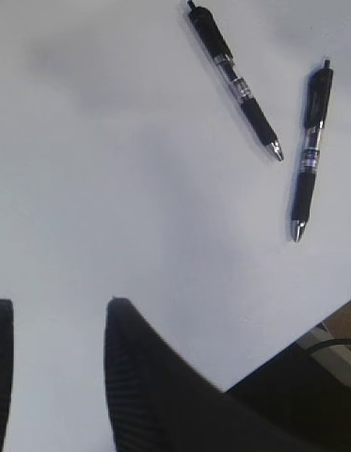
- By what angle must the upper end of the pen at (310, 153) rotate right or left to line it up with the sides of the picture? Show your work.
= Ends: upper (324, 59); lower (296, 241)
Result: Turn it left by 8 degrees.
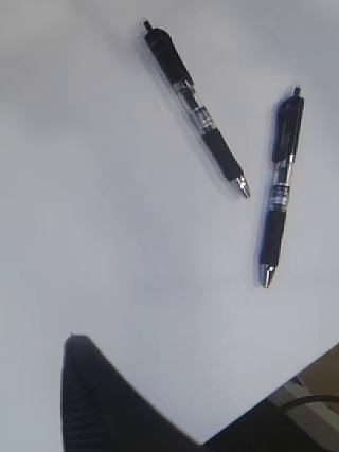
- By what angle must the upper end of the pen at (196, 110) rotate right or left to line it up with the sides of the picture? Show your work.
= Ends: upper (147, 20); lower (246, 198)
Result: Turn it right by 29 degrees.
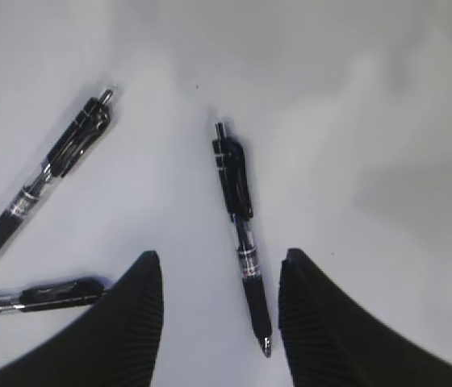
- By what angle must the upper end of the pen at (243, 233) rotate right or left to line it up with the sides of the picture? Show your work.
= Ends: upper (222, 122); lower (267, 357)
Result: Turn it right by 11 degrees.
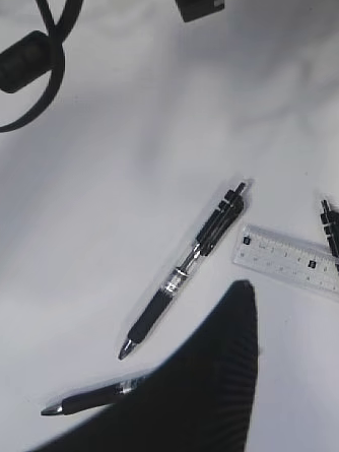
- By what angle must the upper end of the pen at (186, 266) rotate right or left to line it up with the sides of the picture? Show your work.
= Ends: upper (246, 185); lower (118, 358)
Result: Turn it left by 37 degrees.
